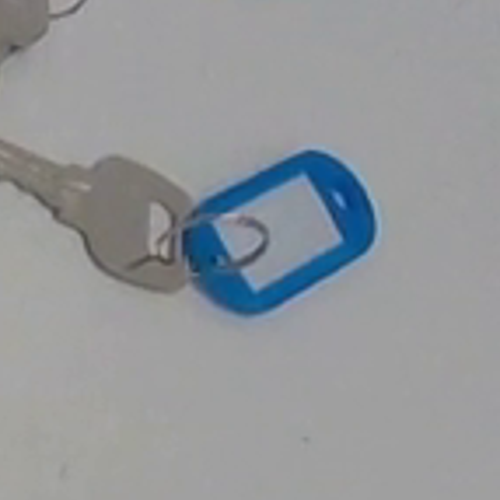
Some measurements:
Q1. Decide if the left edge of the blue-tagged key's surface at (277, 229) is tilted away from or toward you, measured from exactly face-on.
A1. toward me

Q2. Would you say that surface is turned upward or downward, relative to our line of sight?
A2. upward

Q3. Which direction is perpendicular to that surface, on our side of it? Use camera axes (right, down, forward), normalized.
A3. (0.67, -0.45, -0.59)

